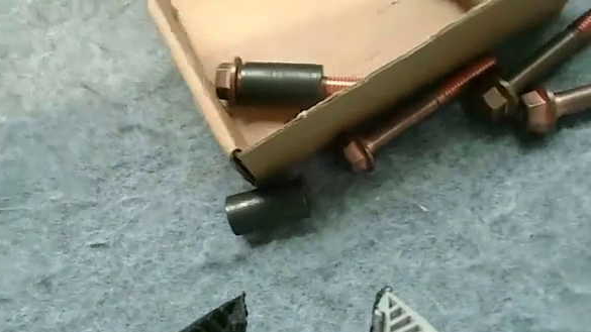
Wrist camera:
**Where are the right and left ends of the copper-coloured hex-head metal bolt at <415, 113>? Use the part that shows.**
<493, 57> and <347, 161>

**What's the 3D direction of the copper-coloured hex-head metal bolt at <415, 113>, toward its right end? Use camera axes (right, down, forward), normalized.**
[0.81, -0.56, 0.17]

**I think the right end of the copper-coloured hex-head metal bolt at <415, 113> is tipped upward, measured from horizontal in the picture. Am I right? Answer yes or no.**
yes

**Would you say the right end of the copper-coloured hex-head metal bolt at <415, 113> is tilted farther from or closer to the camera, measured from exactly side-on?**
farther

